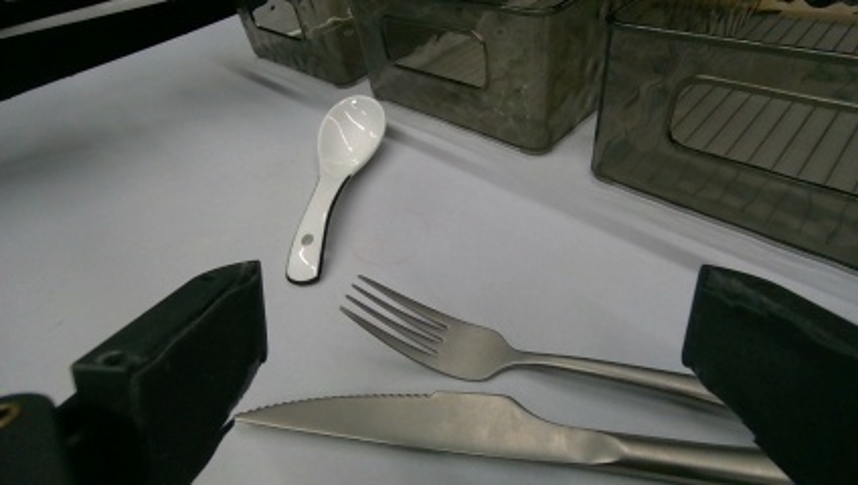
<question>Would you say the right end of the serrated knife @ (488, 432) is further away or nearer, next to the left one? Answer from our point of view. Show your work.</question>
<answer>Ends: right (787, 468); left (241, 402)
Axis, left to right (right, down, forward): [0.97, 0.01, -0.25]
Result: nearer</answer>
